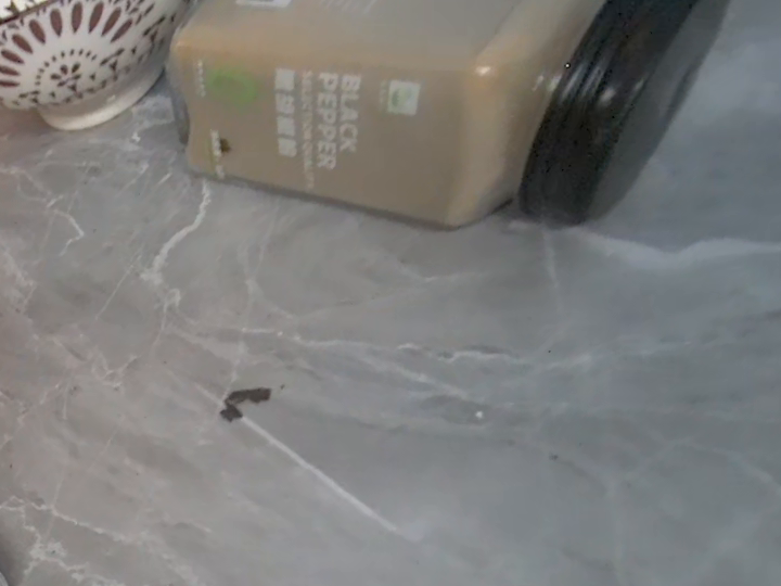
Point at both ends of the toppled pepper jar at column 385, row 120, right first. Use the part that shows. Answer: column 663, row 139 and column 162, row 103
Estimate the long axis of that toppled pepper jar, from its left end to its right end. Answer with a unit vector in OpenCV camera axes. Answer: [0.91, 0.29, -0.31]
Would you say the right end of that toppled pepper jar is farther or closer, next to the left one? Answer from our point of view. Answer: Closer.
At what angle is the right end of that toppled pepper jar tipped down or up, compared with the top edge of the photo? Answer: 4° down.
